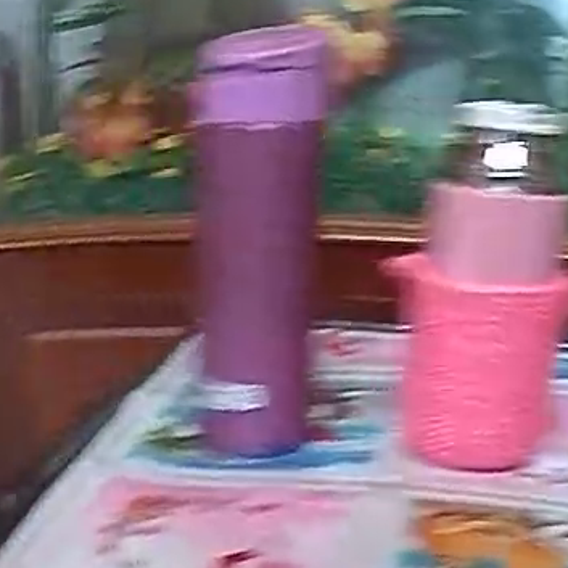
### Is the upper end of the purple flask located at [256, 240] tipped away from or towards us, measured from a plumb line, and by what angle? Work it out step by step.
Ends: upper [259, 27]; lower [260, 456]
Axis, lower to upper (right, down, forward): (-0.02, -0.98, -0.21)
Up: (0.03, -0.98, -0.20)
Result: 1 degree towards us.

